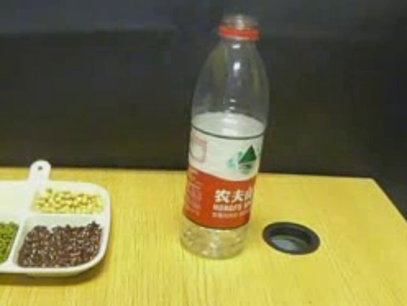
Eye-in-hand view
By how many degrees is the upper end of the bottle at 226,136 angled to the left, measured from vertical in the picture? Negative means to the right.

-8

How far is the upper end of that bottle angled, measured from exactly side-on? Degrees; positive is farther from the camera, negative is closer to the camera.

-10

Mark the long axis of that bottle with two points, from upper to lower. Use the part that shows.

240,15 and 206,257

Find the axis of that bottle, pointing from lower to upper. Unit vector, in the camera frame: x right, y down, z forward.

(0.12, -0.97, -0.21)

